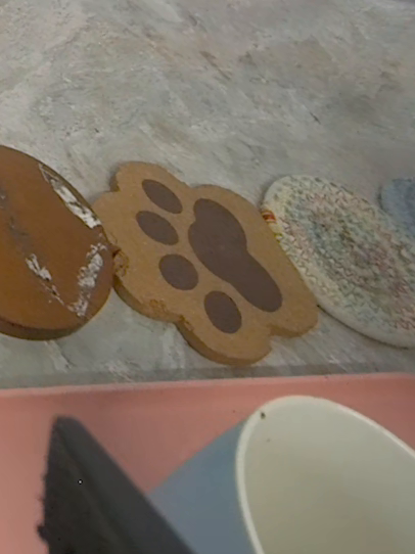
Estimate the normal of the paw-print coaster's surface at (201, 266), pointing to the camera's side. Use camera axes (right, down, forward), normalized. (0.57, -0.52, -0.64)
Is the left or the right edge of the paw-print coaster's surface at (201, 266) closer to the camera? left
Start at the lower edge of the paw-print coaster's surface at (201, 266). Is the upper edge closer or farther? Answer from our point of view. farther
